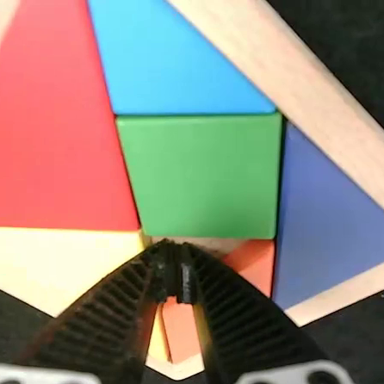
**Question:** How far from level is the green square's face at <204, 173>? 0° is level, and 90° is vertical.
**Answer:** 1°

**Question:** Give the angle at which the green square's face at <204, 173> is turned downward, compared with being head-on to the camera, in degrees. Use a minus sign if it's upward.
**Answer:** 36

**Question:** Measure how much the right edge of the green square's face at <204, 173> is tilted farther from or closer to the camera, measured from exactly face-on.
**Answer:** 6° closer

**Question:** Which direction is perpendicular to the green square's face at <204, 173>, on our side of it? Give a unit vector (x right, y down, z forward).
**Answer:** (-0.11, 0.62, -0.78)

